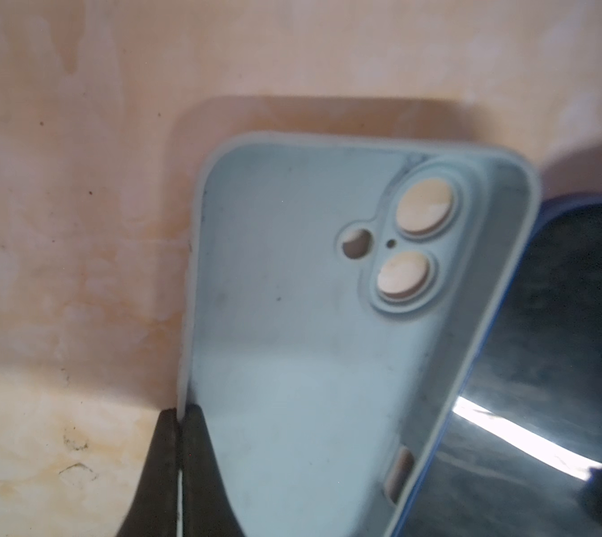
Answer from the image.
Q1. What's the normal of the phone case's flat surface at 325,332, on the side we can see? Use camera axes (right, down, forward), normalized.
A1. (0.34, 0.37, -0.87)

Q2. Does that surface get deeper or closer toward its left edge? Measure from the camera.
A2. closer

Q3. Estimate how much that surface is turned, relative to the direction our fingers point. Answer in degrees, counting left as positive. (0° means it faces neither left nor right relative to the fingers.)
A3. 2

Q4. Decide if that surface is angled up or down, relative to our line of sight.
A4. down

